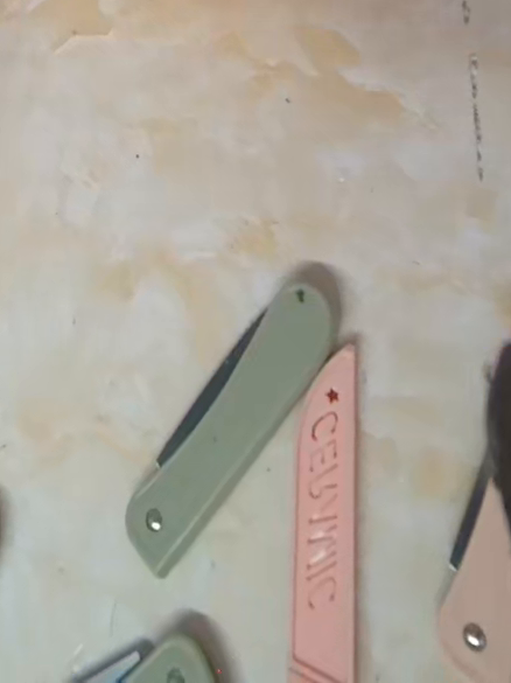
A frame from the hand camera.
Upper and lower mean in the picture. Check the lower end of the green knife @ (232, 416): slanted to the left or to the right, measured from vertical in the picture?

left

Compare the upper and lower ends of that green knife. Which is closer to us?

upper

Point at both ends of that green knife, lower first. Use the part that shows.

(139, 555) and (318, 289)

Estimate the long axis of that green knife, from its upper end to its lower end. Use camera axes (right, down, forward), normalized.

x=-0.62, y=0.78, z=0.12

